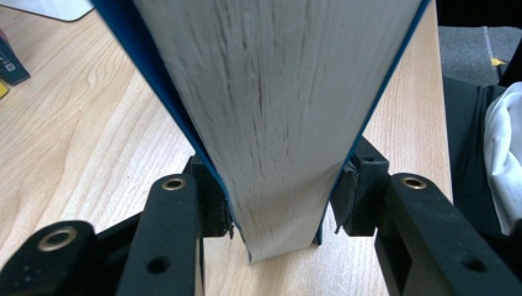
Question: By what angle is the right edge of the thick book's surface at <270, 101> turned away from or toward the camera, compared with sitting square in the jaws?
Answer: 10° away from the camera

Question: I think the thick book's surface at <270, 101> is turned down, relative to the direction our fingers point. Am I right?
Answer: Yes

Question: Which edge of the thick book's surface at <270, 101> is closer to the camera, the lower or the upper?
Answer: The upper edge

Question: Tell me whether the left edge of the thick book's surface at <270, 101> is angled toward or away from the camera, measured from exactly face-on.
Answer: Toward the camera

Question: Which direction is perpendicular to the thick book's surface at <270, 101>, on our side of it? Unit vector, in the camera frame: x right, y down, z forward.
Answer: [0.18, 0.75, -0.64]

